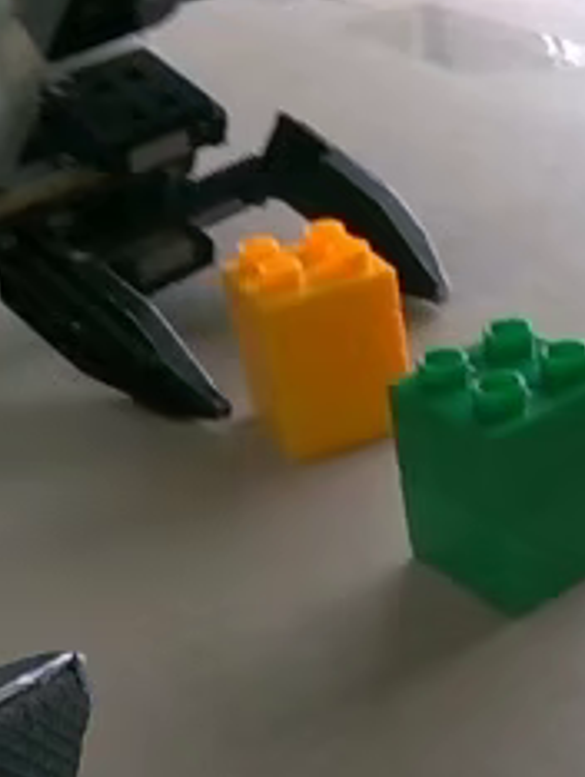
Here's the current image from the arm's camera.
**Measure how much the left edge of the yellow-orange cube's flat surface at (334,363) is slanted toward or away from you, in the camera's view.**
Toward by 19°

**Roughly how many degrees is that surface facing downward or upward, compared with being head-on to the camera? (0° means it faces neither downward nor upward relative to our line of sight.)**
Down by 20°

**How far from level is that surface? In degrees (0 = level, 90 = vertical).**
88°

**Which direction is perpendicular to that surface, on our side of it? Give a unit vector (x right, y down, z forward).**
[0.28, 0.34, -0.90]

